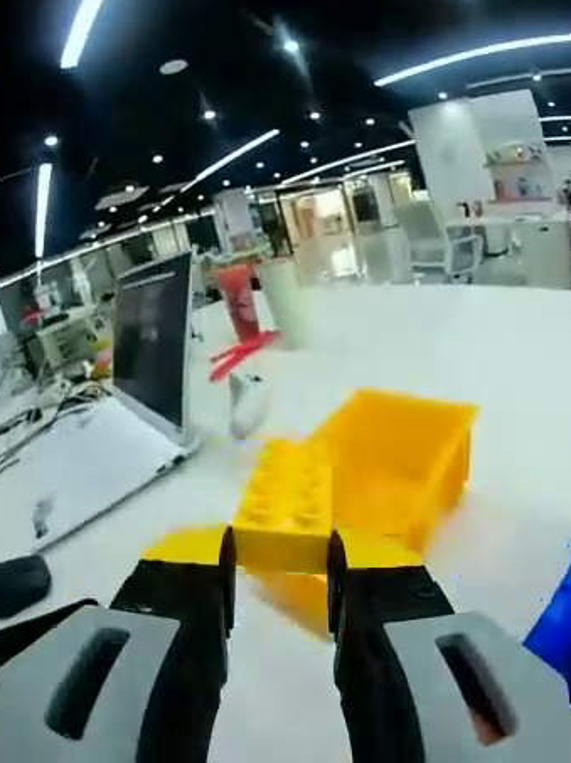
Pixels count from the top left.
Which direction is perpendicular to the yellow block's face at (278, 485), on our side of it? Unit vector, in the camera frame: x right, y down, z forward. [0.03, -0.94, -0.33]
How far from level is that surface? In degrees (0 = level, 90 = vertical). 17 deg.
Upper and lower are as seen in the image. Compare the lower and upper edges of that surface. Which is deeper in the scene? The upper edge.
